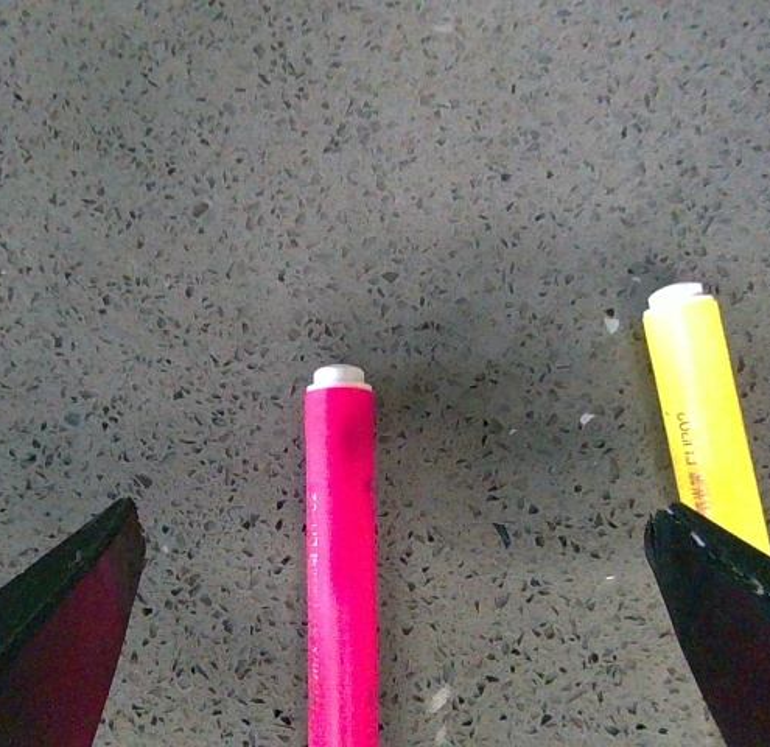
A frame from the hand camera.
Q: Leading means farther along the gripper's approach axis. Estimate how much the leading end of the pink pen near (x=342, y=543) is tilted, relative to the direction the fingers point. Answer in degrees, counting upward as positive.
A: 53
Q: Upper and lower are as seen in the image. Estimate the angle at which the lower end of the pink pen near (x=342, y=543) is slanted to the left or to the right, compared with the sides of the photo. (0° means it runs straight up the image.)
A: 1° right
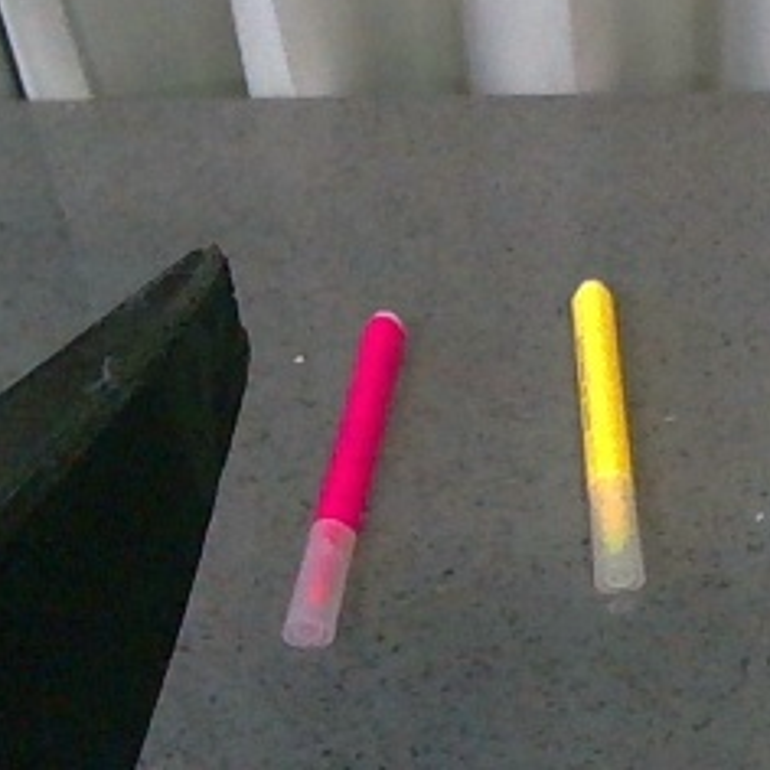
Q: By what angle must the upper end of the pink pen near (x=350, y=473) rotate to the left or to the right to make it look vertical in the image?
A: turn it 15° left
